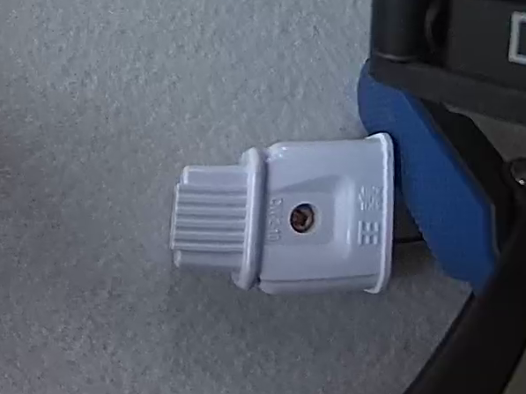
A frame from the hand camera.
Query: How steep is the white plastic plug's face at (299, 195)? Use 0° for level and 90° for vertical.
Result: 12°.
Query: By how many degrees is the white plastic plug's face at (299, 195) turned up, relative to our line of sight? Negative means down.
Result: 3
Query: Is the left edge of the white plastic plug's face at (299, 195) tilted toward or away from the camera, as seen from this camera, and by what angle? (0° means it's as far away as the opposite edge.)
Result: 5° toward.
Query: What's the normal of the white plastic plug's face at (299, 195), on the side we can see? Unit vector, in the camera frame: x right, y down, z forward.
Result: x=0.03, y=-0.05, z=-1.00
